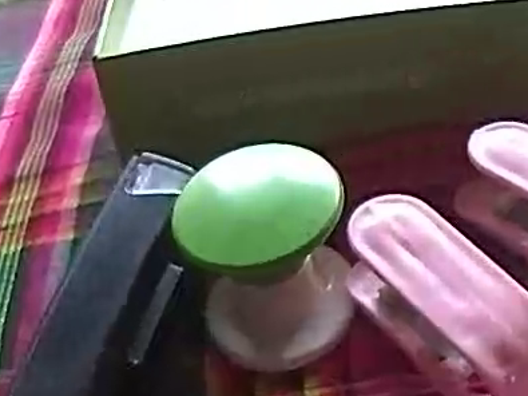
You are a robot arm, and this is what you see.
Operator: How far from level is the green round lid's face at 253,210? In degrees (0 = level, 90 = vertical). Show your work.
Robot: Normal (right, down, forward): x=-0.18, y=-0.72, z=-0.67
Up: x=-0.18, y=-0.73, z=-0.66
Result: 1°.
